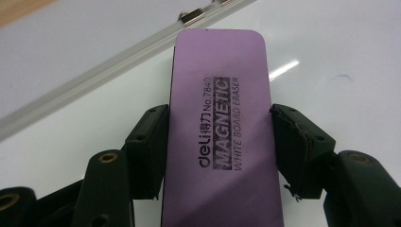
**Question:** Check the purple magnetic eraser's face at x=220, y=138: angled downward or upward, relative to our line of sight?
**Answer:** Upward.

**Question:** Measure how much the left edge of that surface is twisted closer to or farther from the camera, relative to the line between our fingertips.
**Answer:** 0°.

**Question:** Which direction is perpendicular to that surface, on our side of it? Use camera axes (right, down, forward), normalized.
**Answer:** [0.00, -0.34, -0.94]

